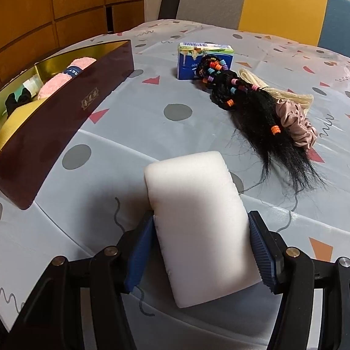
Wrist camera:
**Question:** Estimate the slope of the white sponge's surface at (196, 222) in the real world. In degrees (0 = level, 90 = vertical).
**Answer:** 11°

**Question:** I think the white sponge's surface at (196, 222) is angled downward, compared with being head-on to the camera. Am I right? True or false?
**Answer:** false

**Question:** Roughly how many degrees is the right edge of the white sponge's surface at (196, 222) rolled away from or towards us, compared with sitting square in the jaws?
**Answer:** 2° towards us

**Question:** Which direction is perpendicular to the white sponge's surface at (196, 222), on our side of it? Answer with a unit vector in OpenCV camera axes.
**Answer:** (-0.16, -0.47, -0.87)

